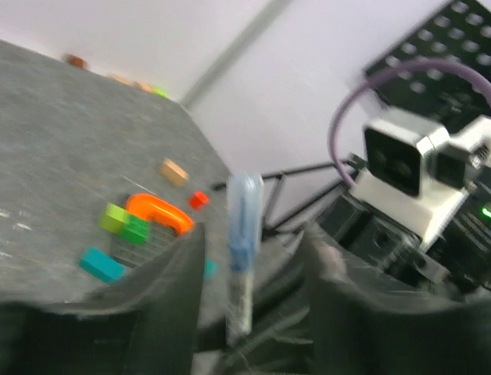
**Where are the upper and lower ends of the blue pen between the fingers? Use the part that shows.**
246,174 and 238,344

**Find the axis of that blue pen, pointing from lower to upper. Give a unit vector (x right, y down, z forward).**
x=0.04, y=-0.89, z=-0.45

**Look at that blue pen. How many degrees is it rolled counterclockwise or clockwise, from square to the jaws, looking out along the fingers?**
clockwise by 4°

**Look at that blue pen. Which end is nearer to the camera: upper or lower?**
the upper end

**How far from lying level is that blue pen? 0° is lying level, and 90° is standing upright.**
48°

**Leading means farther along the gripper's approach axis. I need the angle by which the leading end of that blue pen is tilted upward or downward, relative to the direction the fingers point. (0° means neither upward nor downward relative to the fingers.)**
upward by 66°

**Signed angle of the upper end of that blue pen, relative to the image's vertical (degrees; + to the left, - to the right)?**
-3

